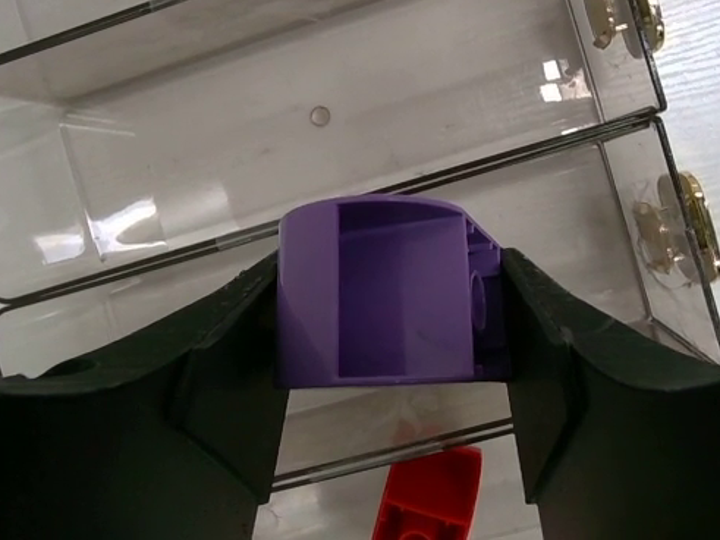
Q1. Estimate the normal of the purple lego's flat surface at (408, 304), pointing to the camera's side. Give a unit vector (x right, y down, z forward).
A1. [-0.19, -0.13, -0.97]

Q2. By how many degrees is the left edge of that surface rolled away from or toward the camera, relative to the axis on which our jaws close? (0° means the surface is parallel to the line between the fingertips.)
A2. 5° away

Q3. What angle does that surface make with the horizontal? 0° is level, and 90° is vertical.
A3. 17°

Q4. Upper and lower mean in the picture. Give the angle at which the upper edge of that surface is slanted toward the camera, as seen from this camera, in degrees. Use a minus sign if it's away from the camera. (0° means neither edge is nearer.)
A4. -4

